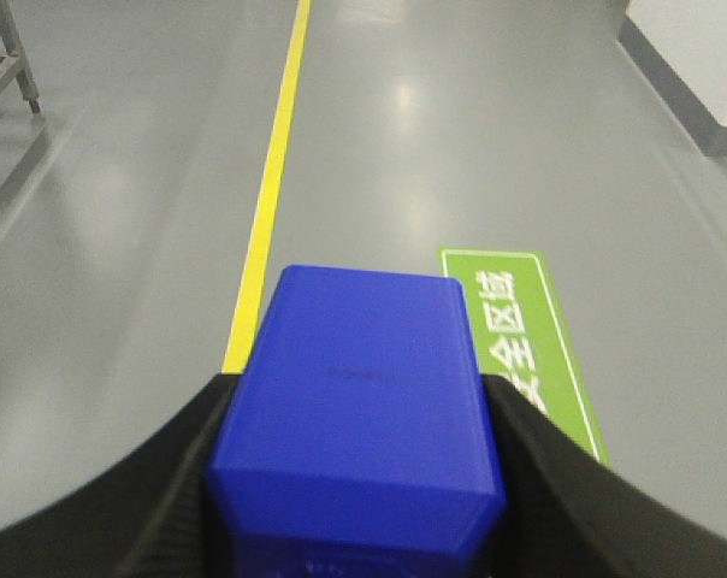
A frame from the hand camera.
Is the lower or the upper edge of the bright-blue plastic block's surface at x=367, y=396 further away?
The upper edge
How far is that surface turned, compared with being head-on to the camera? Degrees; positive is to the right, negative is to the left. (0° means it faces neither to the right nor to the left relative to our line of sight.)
5
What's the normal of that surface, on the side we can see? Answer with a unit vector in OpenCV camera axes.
[0.05, -0.89, -0.45]
